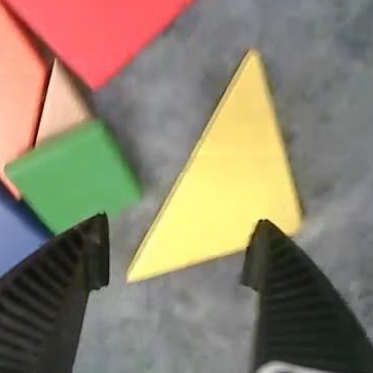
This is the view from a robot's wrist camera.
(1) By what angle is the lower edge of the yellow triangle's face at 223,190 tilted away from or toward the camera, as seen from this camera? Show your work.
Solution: Normal (right, down, forward): [0.09, 0.39, -0.92]
Result: 24 degrees away from the camera.
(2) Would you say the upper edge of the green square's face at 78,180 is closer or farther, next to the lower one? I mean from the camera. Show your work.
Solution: Normal (right, down, forward): [0.18, 0.53, -0.83]
Result: Closer.
